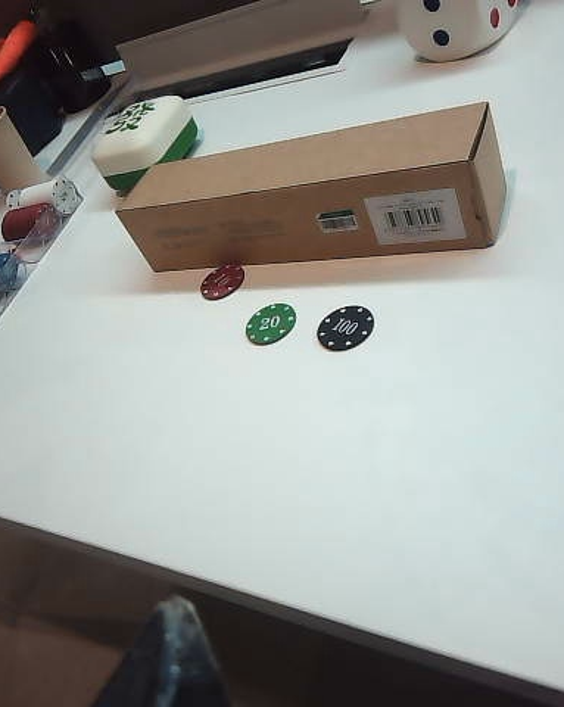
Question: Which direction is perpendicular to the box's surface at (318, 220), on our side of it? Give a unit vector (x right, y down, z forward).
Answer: x=-0.36, y=0.73, z=-0.58

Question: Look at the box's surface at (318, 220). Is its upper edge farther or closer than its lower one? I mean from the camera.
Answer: Closer.

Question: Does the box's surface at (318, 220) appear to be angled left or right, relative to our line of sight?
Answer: Left.

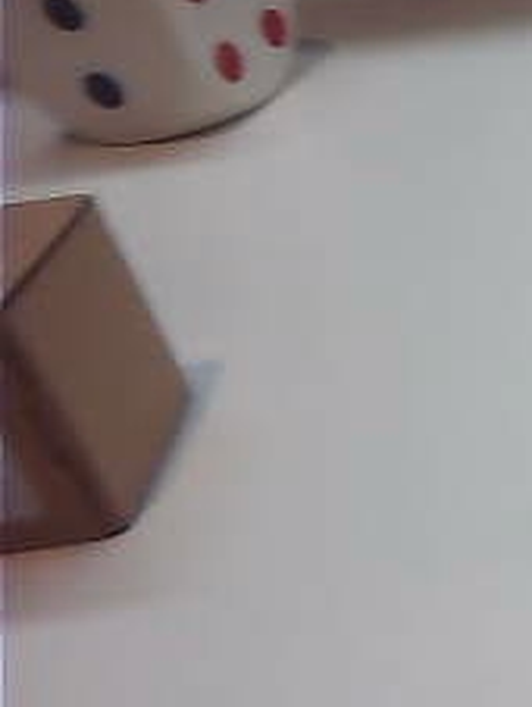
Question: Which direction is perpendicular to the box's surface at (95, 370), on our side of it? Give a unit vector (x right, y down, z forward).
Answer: x=0.90, y=-0.20, z=-0.39

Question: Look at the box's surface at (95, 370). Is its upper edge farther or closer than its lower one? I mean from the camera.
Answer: Farther.

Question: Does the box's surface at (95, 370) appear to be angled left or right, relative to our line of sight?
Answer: Right.

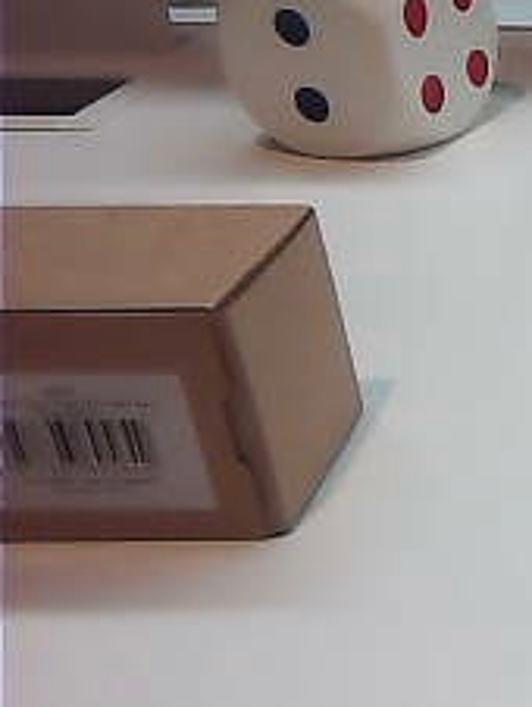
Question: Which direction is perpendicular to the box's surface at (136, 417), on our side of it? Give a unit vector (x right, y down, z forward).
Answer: x=-0.37, y=0.45, z=-0.81

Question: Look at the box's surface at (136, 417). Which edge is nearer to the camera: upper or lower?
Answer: Upper.

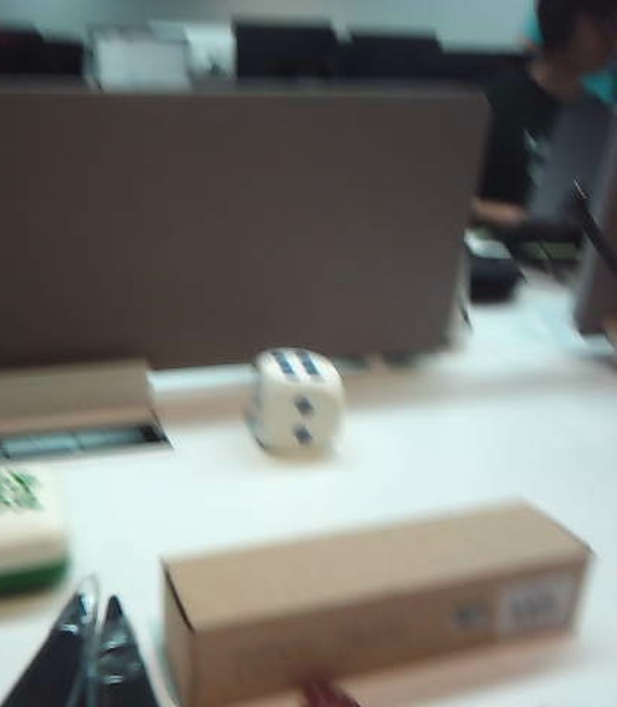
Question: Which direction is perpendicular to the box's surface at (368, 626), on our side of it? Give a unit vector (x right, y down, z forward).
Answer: x=0.45, y=0.32, z=-0.83

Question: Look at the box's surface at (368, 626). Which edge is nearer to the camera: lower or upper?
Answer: Upper.

